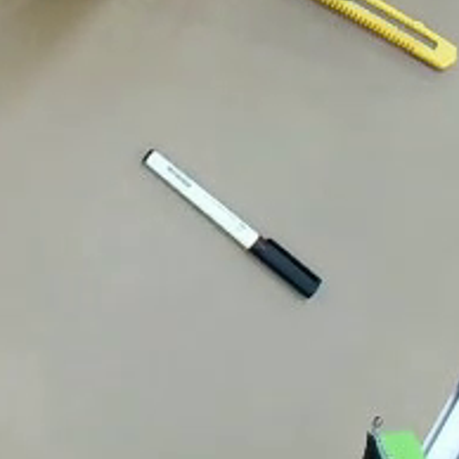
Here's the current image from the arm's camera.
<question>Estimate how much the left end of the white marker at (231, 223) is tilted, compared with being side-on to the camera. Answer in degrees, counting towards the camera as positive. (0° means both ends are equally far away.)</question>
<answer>0</answer>
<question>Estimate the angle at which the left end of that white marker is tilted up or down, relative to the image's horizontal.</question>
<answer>Up by 39°</answer>
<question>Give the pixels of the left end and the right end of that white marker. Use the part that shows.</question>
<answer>(146, 155) and (315, 291)</answer>
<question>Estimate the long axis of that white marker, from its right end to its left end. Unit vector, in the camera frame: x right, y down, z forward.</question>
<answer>x=-0.78, y=-0.62, z=-0.01</answer>
